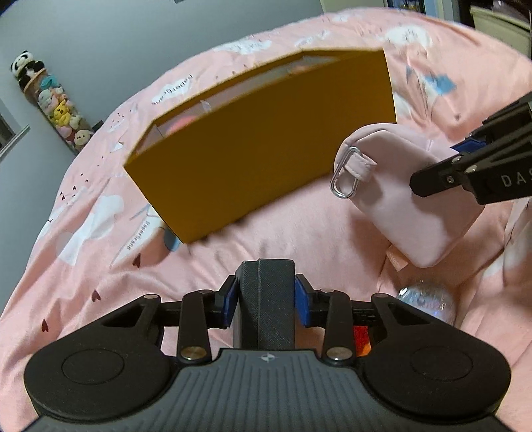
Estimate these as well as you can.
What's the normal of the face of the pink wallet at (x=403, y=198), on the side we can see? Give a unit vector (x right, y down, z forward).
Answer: x=-0.67, y=0.43, z=-0.60
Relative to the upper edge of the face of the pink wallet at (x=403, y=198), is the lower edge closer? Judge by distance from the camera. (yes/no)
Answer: No.
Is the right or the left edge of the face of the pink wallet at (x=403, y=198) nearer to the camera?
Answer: Right.
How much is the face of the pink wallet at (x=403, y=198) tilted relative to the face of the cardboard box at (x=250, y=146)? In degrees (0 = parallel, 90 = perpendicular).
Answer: 58°.
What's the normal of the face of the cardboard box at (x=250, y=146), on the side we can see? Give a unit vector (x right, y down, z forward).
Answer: x=0.27, y=0.55, z=-0.79
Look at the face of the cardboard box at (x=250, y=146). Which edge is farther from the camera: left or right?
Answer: Right.
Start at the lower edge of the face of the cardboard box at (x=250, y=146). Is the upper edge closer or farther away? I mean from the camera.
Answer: Closer.
